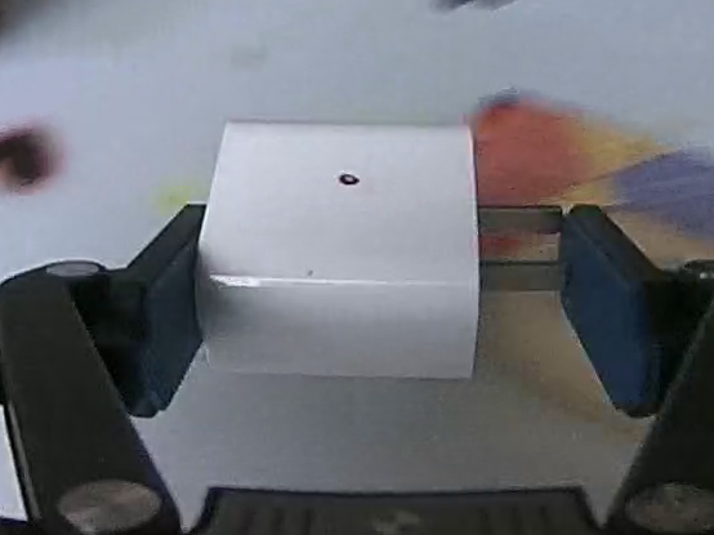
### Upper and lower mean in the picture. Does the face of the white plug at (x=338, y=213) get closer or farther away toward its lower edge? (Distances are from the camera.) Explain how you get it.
Normal (right, down, forward): (-0.02, -0.61, -0.79)
Result: Closer.

